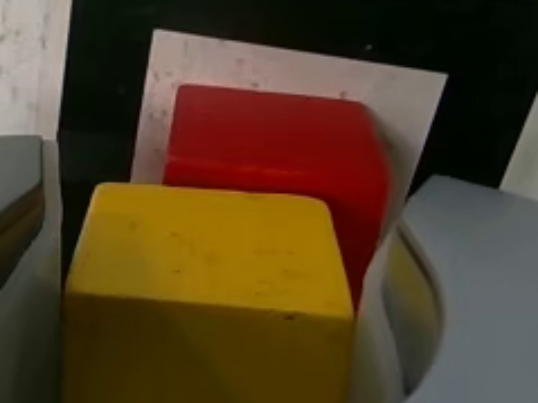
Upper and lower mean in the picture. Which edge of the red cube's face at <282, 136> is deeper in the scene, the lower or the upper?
The upper edge.
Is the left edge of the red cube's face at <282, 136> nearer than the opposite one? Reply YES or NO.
YES
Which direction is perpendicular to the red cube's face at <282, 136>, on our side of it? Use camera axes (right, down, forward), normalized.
x=0.16, y=-0.88, z=-0.45
